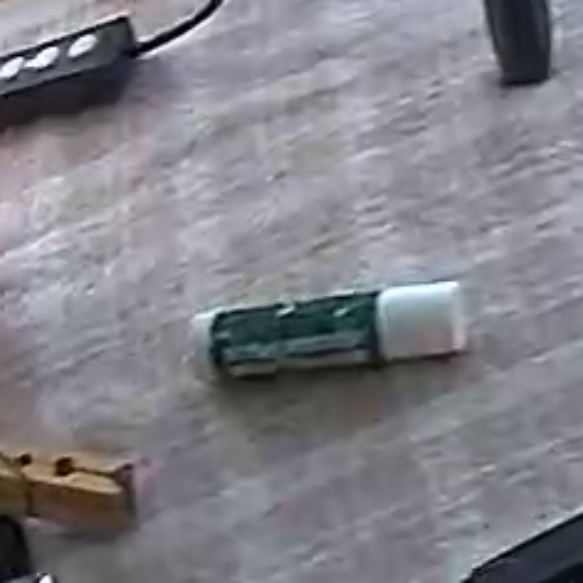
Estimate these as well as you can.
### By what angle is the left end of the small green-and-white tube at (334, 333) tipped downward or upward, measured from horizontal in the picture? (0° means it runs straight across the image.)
8 degrees downward.

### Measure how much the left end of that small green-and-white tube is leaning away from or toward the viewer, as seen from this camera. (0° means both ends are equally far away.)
19 degrees away from the viewer.

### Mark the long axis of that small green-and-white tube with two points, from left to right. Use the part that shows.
(201, 352) and (468, 316)

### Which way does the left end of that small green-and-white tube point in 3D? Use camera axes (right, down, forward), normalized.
[-0.93, 0.10, 0.34]

